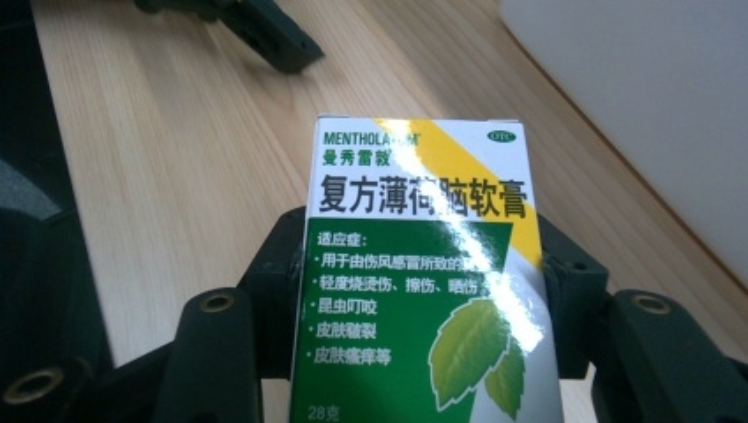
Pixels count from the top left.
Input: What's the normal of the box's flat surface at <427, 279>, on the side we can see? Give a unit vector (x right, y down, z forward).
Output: (-0.01, -0.38, -0.92)
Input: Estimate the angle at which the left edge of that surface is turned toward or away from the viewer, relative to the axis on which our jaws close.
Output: Away by 1°
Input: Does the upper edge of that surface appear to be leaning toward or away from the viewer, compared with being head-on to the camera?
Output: Away
